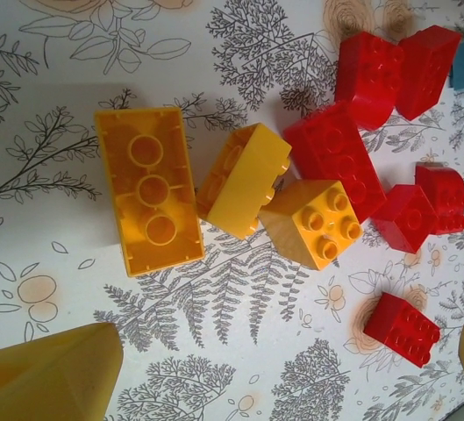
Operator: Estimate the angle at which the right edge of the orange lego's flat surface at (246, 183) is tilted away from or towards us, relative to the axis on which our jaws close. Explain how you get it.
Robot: Normal (right, down, forward): (0.36, 0.08, -0.93)
Line between the fingertips: (0.99, -0.02, -0.16)
Result: away by 30 deg
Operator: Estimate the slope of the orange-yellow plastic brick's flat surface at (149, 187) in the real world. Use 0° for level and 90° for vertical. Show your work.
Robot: Normal (right, down, forward): (0.31, 0.09, -0.95)
Up: (0.36, 0.09, -0.93)
Result: 3 deg
